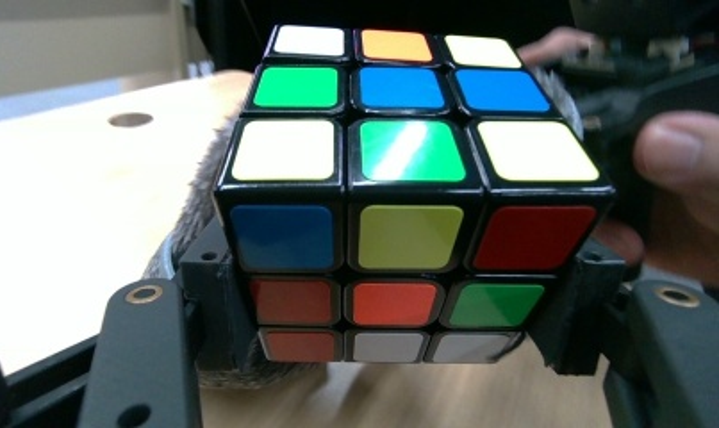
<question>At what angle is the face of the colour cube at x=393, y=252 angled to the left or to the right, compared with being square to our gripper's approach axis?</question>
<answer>left by 2 deg</answer>
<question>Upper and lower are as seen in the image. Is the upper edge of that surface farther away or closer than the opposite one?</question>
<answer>closer</answer>
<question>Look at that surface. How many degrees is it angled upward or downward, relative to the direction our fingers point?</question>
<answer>down by 26 deg</answer>
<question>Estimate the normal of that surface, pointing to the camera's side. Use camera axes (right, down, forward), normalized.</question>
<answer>(0.01, 0.68, -0.73)</answer>
